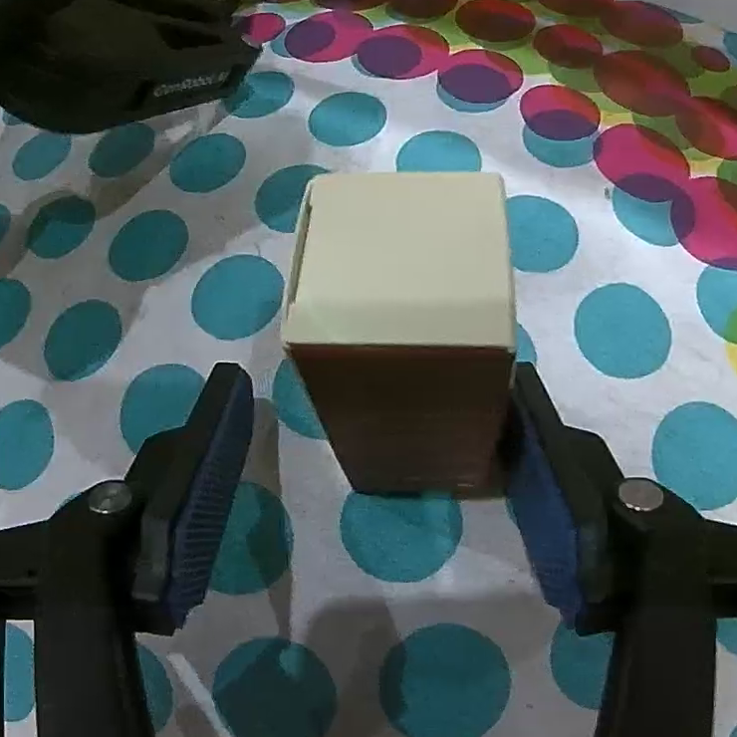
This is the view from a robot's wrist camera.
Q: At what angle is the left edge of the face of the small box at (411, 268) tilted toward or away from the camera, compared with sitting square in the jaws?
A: away by 5°
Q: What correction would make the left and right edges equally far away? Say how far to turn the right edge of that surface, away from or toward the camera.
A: turn it away from the camera by 2°
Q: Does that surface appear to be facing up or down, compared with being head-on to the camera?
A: up
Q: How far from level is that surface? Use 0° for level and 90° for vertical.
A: 4°
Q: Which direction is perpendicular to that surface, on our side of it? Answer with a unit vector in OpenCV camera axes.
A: [-0.09, -0.38, -0.92]
